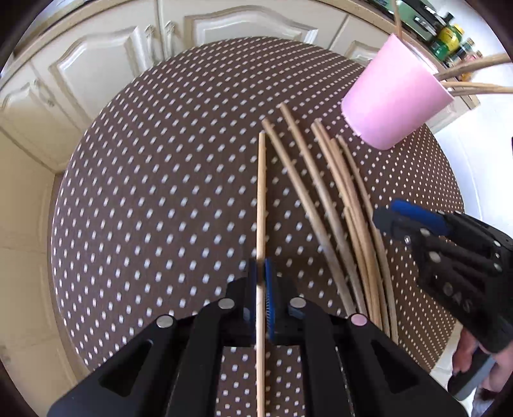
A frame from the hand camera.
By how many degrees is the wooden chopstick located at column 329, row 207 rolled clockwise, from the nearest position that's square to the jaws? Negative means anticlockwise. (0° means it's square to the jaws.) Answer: -22
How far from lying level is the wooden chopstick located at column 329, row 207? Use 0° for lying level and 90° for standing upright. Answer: 0°
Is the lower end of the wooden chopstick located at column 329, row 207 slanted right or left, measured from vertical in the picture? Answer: Right
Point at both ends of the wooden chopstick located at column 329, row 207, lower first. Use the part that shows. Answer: column 363, row 316 and column 280, row 103
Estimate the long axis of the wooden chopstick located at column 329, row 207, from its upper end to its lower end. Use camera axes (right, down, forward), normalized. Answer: [0.34, 0.93, -0.17]
